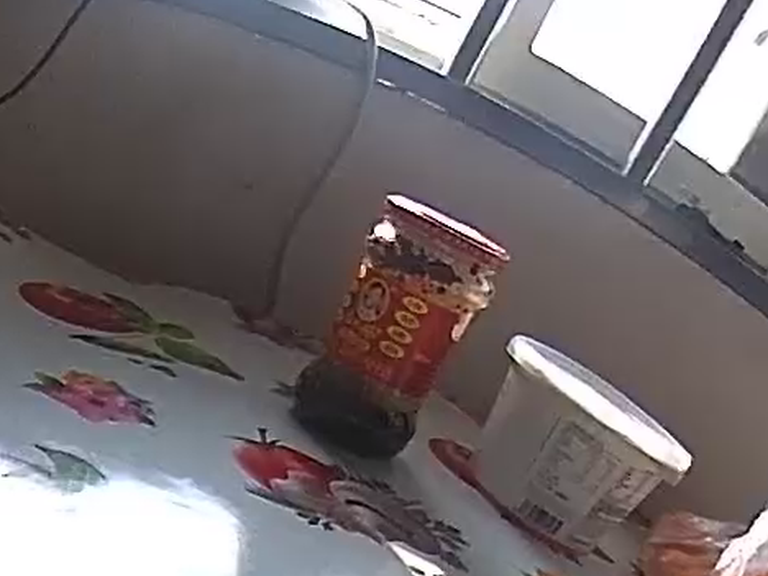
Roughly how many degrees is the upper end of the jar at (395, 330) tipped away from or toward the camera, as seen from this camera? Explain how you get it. Ends: upper (454, 219); lower (334, 442)
Axis, lower to upper (right, down, forward): x=0.45, y=-0.88, z=-0.15
Result: toward by 11°
